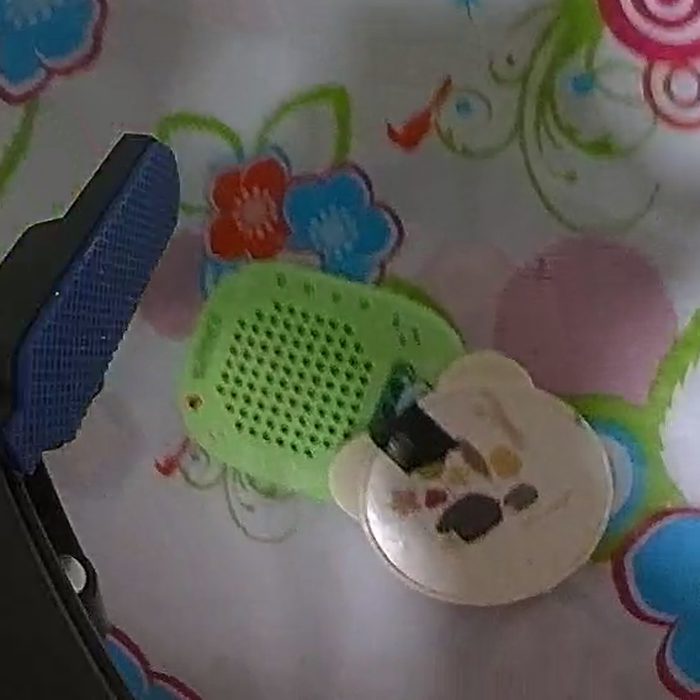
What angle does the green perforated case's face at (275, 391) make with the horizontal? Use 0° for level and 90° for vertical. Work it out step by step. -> Normal (right, down, forward): (-0.21, -0.01, -0.98)
Up: (-0.21, -0.03, -0.98)
Result: 1°
